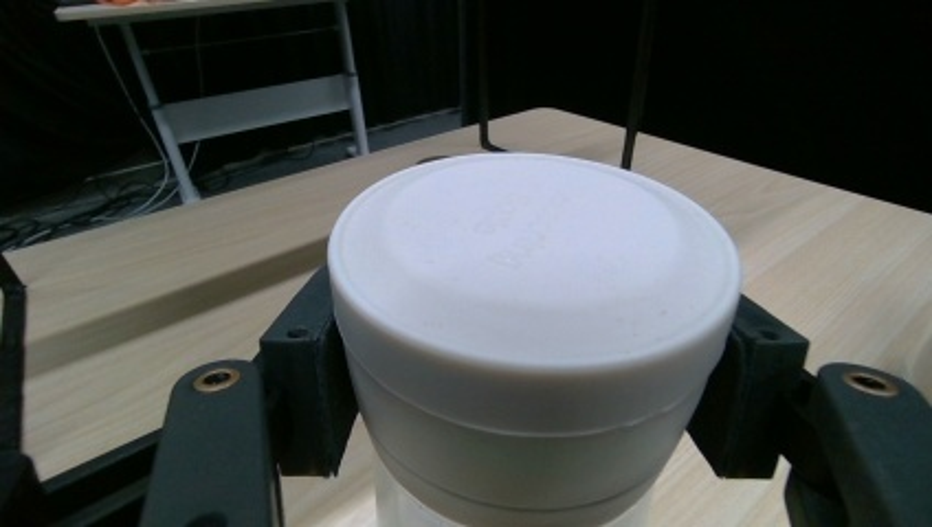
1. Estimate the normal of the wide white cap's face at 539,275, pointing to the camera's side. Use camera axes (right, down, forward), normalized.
(0.01, -0.77, -0.63)
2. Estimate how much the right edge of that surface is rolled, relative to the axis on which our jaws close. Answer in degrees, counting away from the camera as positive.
1
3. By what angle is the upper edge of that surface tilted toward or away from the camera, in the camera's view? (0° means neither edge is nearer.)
50° away
